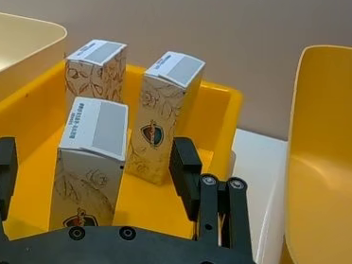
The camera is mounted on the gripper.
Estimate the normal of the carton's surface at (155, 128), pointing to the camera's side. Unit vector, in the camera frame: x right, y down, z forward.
(-0.33, 0.45, -0.83)
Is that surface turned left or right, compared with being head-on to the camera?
left
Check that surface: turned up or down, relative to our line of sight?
down
